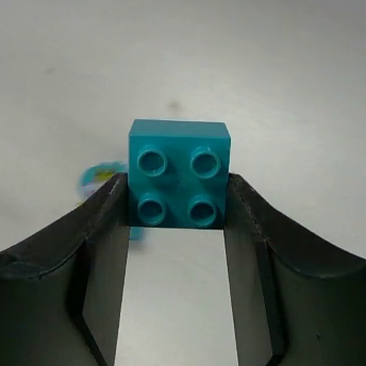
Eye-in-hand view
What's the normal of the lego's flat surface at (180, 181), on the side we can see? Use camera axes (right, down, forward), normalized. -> (-0.01, 0.36, -0.93)
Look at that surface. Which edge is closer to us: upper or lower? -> upper
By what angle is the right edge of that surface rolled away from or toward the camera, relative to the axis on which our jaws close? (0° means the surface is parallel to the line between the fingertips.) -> 0°
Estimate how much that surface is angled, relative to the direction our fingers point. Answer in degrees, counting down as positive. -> -36
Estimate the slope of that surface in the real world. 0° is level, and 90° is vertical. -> 37°
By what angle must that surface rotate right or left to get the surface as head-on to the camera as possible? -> turn it right by 1°
